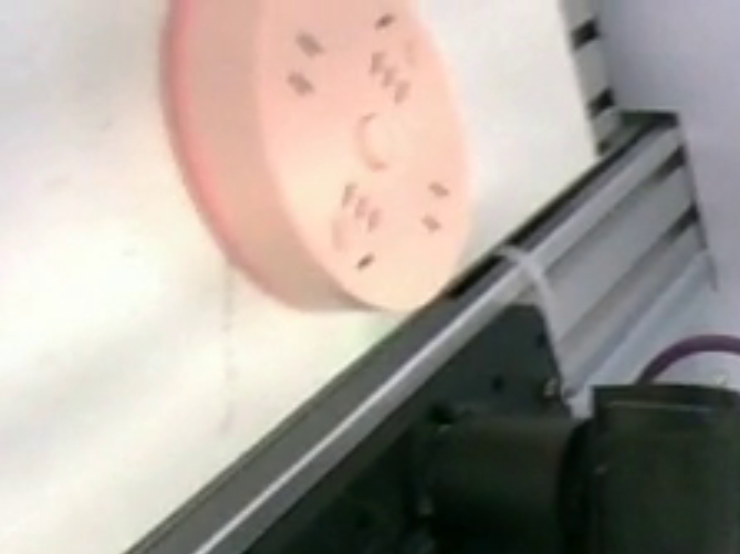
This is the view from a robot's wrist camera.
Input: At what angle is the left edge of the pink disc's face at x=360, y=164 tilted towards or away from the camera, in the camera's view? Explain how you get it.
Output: Normal (right, down, forward): [0.81, -0.03, -0.58]
Result: towards the camera by 55°
